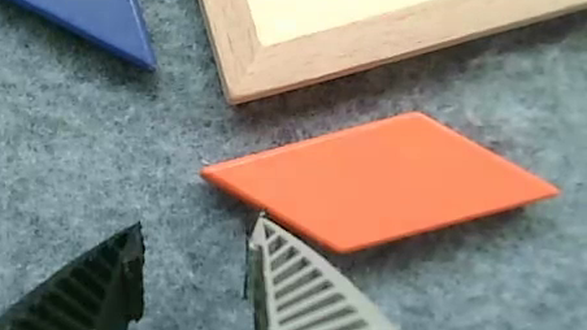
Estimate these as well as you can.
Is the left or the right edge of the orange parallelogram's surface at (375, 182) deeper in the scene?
right
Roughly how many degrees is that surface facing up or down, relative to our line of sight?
up by 5°
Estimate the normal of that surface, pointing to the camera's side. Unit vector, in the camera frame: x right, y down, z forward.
x=0.18, y=-0.10, z=-0.98
